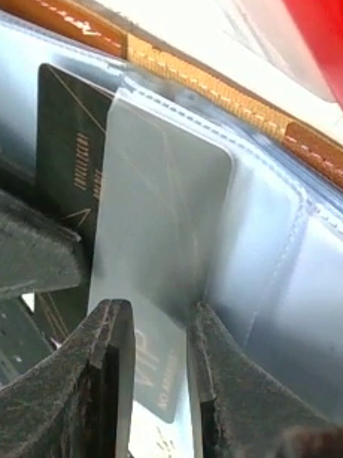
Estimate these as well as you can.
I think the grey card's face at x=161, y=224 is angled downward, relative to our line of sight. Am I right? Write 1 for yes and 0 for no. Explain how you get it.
Normal (right, down, forward): [-0.64, 0.37, -0.68]
Result: 1

